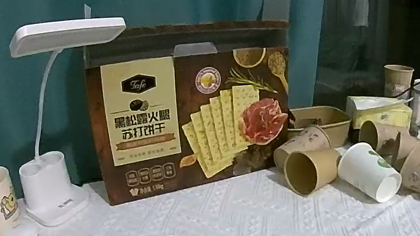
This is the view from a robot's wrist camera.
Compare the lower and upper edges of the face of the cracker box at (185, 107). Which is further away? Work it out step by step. Normal (right, down, forward): [0.30, 0.26, -0.92]
Result: The lower edge.
